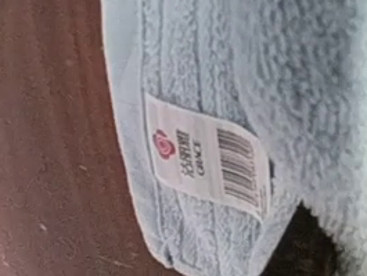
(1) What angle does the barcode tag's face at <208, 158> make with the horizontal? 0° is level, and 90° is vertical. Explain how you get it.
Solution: Normal (right, down, forward): (-0.66, 0.42, -0.62)
Up: (-0.52, 0.41, -0.75)
Result: 11 degrees
